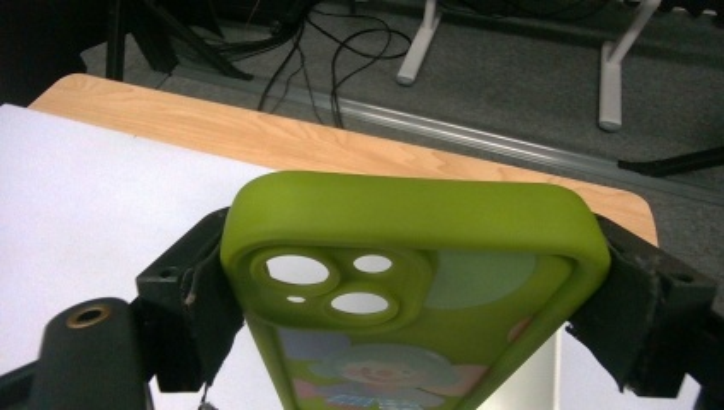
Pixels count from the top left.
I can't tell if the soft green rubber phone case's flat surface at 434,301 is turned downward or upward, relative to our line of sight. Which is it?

Down.

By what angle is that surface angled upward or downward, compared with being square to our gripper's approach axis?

Down by 28°.

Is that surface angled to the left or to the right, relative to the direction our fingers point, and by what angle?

Left by 1°.

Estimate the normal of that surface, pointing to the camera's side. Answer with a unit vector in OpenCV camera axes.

x=-0.02, y=0.71, z=-0.70

